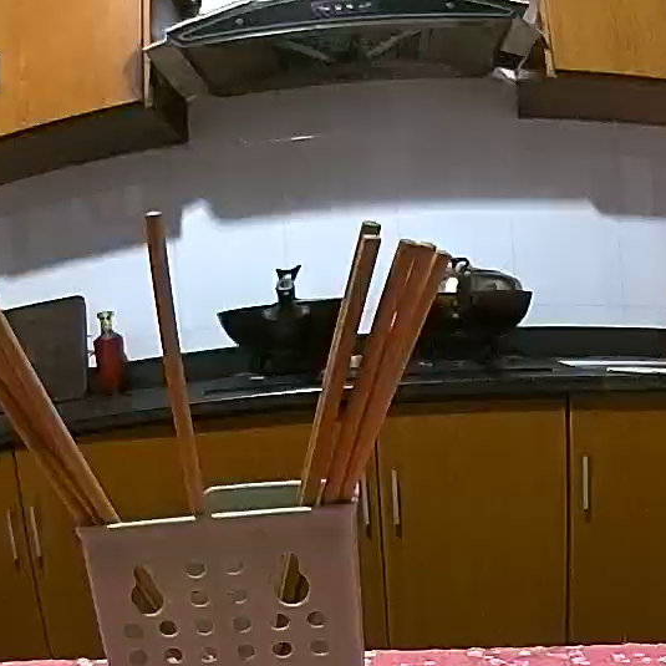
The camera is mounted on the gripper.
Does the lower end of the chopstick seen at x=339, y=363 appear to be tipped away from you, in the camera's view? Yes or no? yes
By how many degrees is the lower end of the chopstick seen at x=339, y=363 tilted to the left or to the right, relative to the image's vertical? 13° left
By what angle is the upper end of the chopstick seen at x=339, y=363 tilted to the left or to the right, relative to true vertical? 16° right
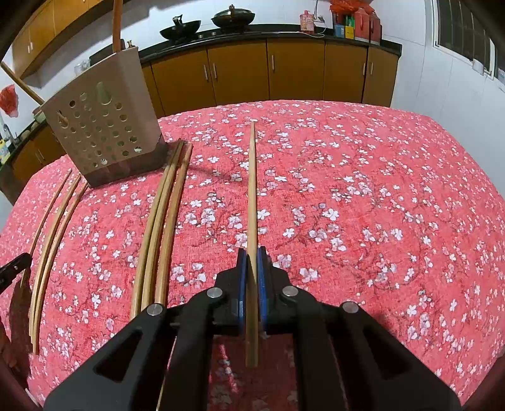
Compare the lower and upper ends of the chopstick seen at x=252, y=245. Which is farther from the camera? upper
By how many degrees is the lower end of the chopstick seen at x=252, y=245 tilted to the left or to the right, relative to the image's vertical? 0°
